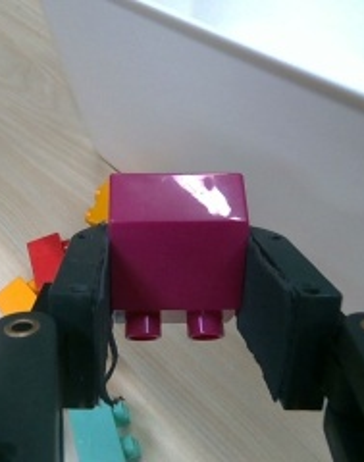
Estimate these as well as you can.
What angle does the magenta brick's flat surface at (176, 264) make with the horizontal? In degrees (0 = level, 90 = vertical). 43°
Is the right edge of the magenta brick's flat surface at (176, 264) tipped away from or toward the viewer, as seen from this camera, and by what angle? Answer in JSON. {"direction": "away", "degrees": 1}
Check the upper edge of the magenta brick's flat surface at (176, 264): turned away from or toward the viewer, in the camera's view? toward
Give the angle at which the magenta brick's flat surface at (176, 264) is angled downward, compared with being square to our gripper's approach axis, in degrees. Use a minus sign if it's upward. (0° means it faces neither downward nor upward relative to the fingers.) -6
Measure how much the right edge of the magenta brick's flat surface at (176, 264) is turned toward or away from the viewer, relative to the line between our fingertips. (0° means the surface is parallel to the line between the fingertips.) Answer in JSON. {"direction": "toward", "degrees": 4}
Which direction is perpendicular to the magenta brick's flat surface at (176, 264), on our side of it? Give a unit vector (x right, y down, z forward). [0.03, 0.20, -0.98]
